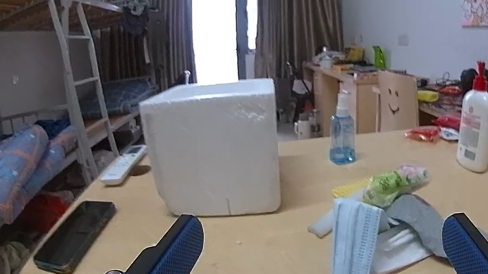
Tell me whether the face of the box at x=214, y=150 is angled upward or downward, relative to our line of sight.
downward
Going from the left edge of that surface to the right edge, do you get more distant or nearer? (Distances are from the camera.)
nearer
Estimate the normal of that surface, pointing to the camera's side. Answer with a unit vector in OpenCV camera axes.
x=-0.07, y=0.30, z=-0.95
